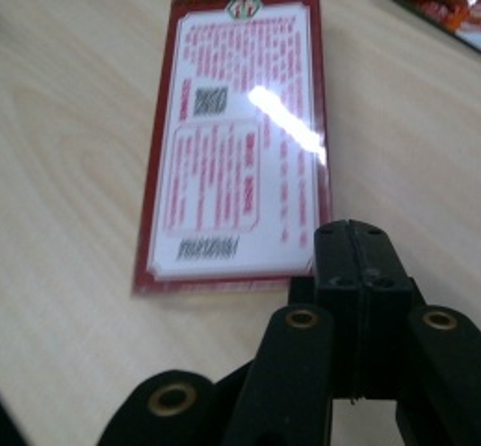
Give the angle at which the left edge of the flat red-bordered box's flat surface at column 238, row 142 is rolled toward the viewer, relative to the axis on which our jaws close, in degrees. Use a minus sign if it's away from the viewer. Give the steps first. Normal (right, down, forward): x=-0.24, y=-0.35, z=-0.91
Line between the fingertips: x=0.99, y=0.01, z=-0.15
Result: -6
